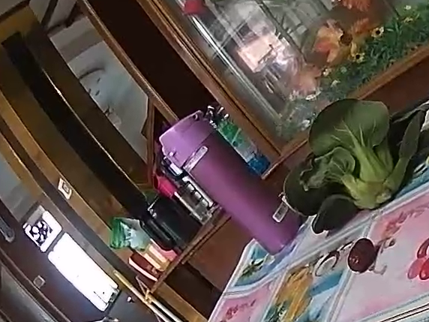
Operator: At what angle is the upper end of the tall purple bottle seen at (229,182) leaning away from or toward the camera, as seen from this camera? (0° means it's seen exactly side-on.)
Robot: 3 degrees toward the camera
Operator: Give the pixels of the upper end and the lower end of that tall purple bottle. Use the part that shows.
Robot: (174,120) and (289,243)
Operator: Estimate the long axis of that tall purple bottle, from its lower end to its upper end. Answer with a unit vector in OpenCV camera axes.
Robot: [-0.71, -0.71, 0.00]
